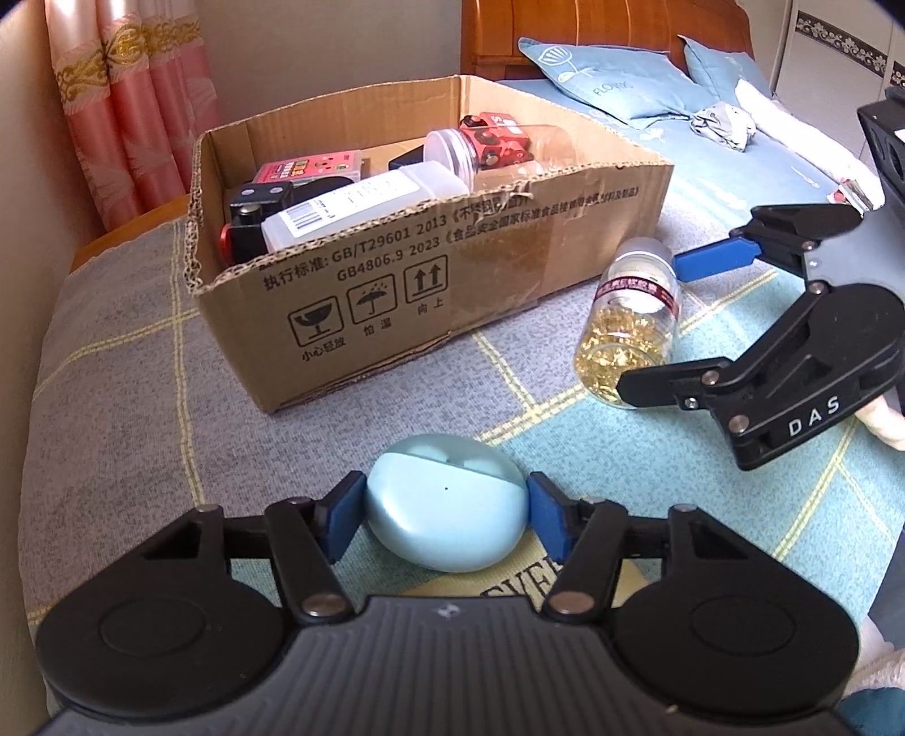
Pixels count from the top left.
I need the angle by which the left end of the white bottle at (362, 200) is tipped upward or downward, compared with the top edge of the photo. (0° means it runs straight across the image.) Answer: Downward by 20 degrees
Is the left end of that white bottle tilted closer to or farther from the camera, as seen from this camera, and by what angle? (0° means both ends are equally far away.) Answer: Closer to the camera by 19 degrees
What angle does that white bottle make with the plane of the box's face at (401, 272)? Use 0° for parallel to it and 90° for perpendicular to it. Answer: 4 degrees
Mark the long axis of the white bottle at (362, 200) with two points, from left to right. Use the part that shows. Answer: (264, 239) and (462, 168)
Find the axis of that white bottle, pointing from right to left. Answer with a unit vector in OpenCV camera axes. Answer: [-0.83, 0.44, -0.33]
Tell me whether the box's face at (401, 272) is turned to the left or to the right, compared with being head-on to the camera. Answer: To the right
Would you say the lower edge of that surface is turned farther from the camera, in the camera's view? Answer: Yes
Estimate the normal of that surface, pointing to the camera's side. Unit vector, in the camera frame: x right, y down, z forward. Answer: [0.50, 0.67, -0.55]
